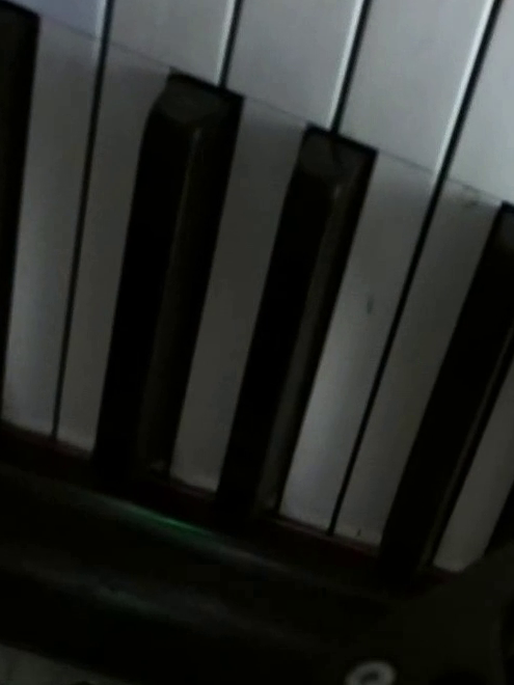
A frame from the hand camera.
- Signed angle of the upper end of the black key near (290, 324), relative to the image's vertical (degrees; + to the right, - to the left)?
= 14
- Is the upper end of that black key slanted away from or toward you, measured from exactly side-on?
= toward
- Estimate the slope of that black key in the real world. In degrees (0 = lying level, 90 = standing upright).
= 3°
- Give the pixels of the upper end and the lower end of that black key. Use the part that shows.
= (336, 135) and (243, 515)
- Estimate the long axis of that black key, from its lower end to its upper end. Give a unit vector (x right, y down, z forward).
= (0.18, -0.85, -0.50)
